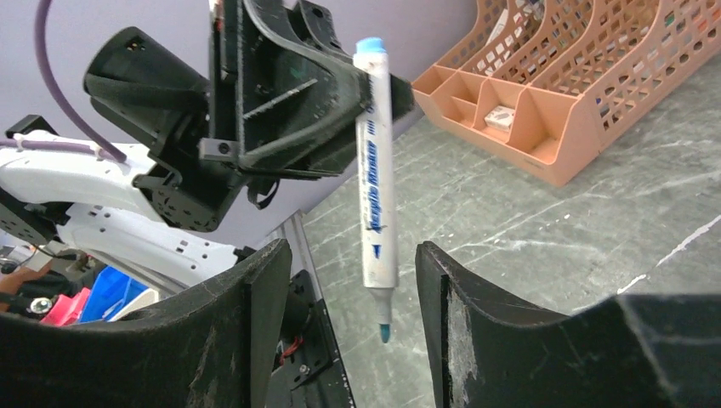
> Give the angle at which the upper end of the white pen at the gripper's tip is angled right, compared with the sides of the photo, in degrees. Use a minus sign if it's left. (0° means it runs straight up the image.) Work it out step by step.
Ends: upper (376,37); lower (381,342)
Result: -1
